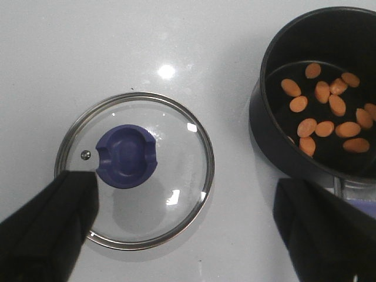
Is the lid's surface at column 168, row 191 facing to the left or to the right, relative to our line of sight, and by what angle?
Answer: left by 4 degrees
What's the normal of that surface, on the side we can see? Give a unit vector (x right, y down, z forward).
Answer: x=-0.01, y=-0.29, z=-0.96
